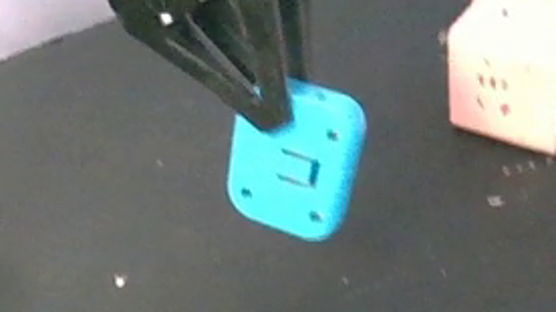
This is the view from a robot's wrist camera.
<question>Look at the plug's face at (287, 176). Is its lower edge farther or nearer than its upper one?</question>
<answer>farther</answer>
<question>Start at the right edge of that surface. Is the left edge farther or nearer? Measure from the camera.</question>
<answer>farther</answer>
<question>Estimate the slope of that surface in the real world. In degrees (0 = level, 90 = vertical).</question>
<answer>67 deg</answer>
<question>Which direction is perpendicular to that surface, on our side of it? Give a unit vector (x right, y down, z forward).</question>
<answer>(-0.41, 0.37, -0.83)</answer>
